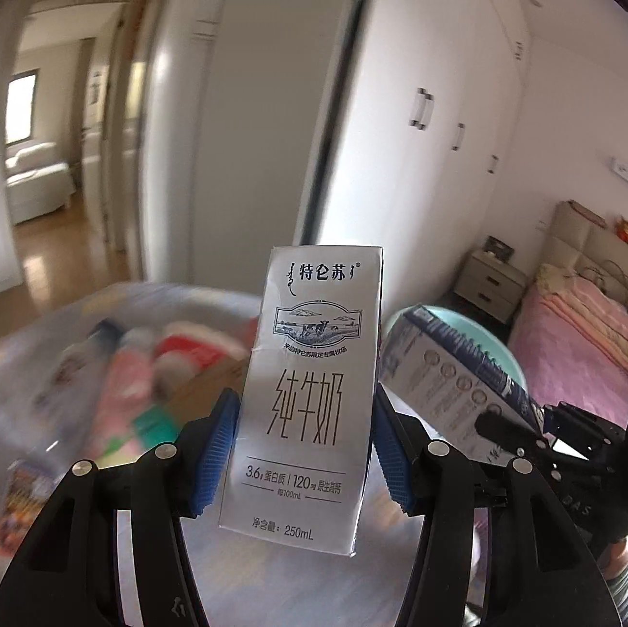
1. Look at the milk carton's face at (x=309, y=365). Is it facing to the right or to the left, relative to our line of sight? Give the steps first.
Normal (right, down, forward): [-0.15, -0.39, -0.91]
Result: To the left.
